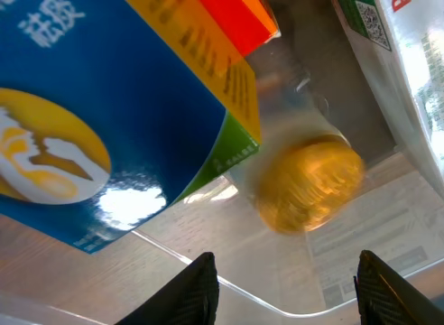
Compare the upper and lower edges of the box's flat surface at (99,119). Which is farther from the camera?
lower

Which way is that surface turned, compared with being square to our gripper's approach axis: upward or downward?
down

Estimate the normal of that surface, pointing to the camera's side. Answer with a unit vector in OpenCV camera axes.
[-0.03, 0.62, -0.78]

